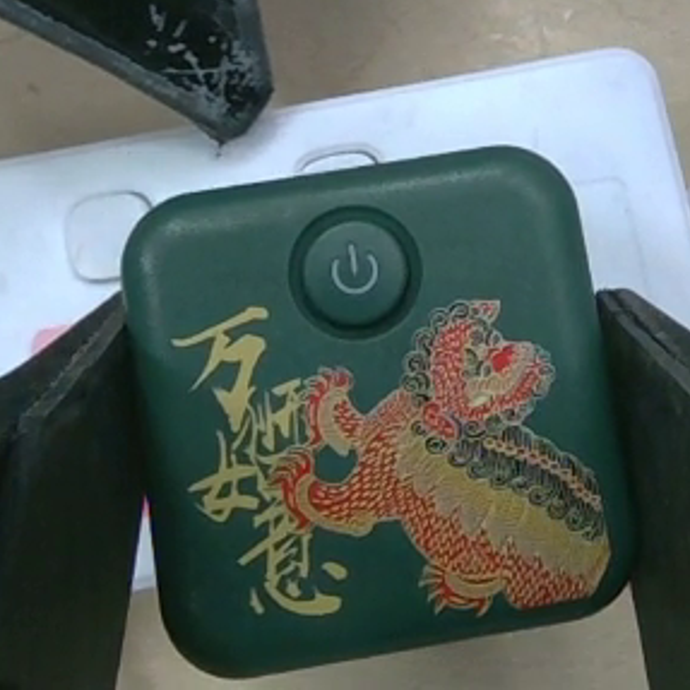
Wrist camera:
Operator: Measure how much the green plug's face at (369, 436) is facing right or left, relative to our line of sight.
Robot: 0°.
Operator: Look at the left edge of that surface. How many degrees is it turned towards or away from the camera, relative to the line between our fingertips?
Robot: 1° towards.
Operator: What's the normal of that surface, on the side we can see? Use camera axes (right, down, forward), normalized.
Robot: [-0.03, 0.05, -1.00]
